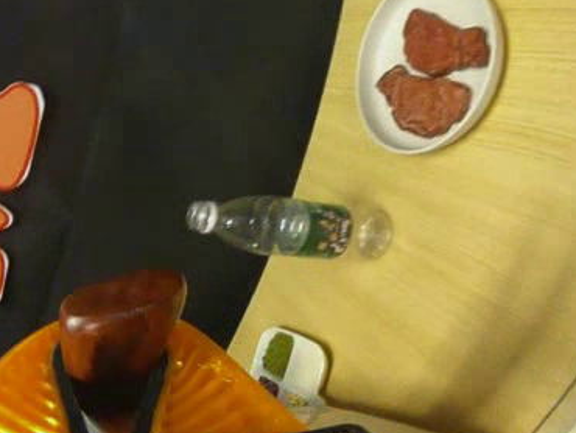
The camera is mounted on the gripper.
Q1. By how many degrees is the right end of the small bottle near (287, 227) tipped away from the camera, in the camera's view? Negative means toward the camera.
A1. 28

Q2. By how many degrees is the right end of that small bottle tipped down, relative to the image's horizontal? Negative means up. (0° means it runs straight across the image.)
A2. 7

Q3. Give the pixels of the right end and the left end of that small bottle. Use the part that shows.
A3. (386, 237) and (187, 214)

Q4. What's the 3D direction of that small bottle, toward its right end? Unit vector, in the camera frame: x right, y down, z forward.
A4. [0.88, 0.14, 0.45]

